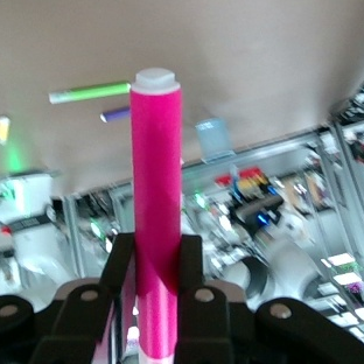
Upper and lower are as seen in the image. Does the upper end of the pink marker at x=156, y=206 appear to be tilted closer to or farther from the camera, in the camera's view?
closer to the camera
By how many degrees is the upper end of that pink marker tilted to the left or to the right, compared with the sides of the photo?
to the left by 1°
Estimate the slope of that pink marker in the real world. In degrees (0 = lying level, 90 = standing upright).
53°
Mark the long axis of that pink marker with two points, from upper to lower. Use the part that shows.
x=154, y=69 and x=159, y=363
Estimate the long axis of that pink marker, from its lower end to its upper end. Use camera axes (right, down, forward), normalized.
x=0.00, y=-0.88, z=-0.47
